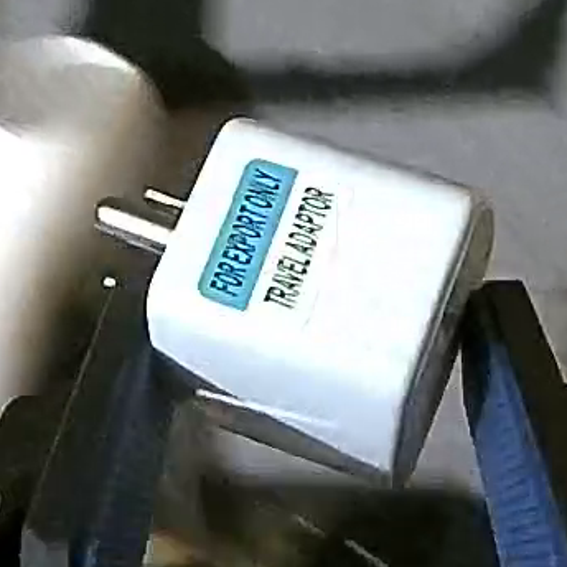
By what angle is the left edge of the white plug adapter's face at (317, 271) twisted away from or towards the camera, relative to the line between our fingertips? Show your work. Normal (right, down, forward): x=-0.12, y=-0.23, z=-0.97
Line between the fingertips: x=1.00, y=0.00, z=-0.02
Result: away by 6°
